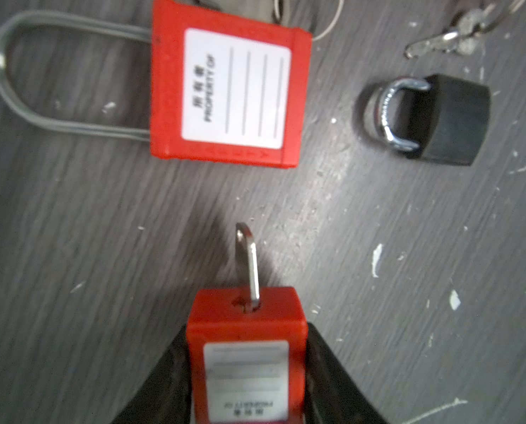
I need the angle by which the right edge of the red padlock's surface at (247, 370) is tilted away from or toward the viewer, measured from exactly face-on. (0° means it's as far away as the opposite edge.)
4° away

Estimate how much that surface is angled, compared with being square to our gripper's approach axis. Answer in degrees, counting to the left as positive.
-2

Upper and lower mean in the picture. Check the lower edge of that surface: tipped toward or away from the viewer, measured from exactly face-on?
away

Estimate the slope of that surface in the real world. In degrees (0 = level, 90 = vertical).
10°

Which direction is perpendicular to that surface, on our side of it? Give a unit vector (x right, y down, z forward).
[0.11, 0.18, -0.98]

